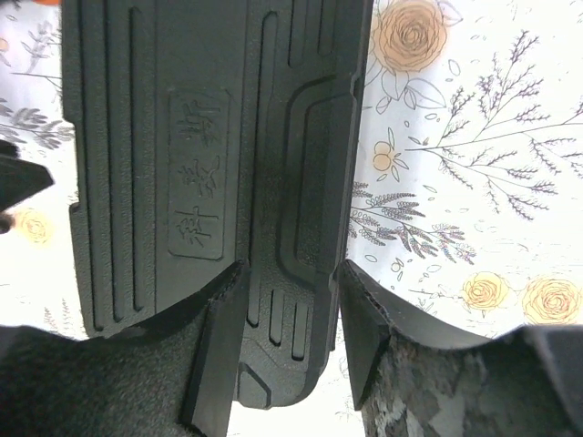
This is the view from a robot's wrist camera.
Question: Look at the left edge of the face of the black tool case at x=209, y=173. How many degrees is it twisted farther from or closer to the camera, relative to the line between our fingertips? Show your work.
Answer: Normal (right, down, forward): [-0.16, 0.19, -0.97]
Line between the fingertips: [1.00, 0.00, -0.02]
Result: farther by 8 degrees

